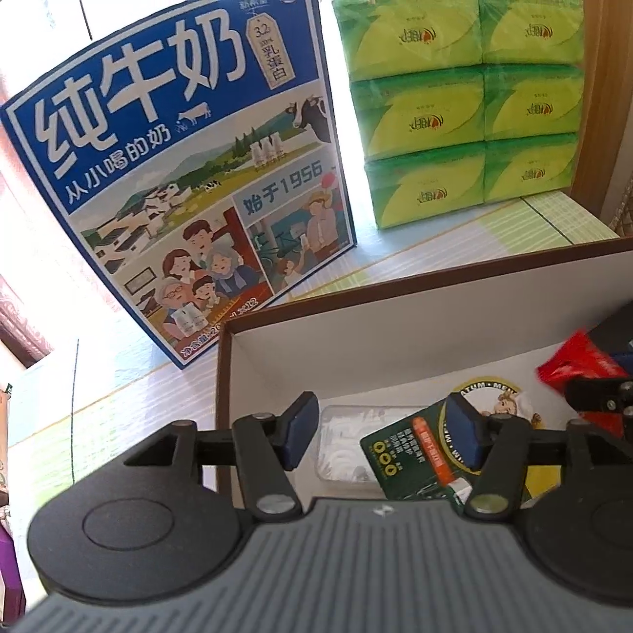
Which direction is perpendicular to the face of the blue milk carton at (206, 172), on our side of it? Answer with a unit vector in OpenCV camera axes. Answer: [0.57, 0.56, -0.60]
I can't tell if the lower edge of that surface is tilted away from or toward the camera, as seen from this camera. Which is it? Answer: Away
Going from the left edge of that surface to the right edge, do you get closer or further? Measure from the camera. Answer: Further
